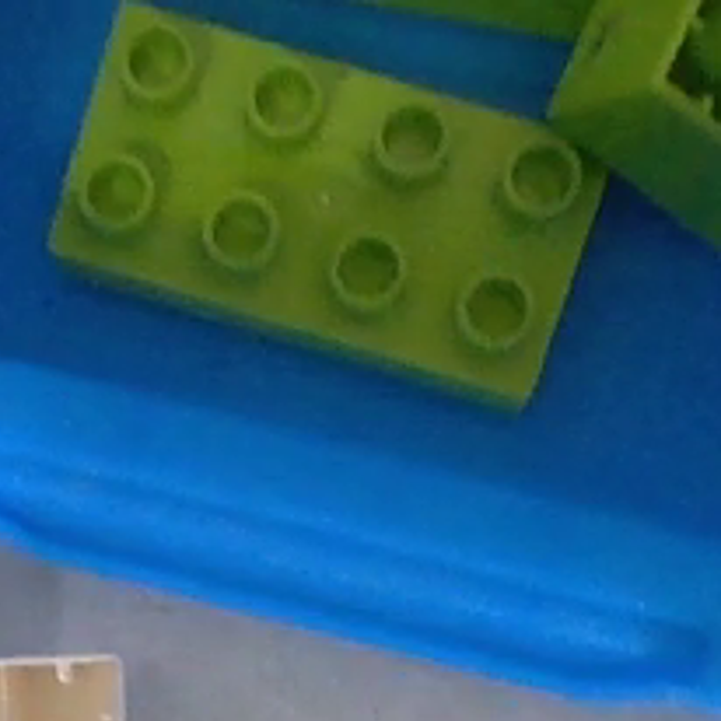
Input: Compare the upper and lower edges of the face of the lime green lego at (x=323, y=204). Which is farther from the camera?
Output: The upper edge.
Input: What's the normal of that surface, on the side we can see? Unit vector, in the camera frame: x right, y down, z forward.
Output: x=0.05, y=-0.21, z=-0.98
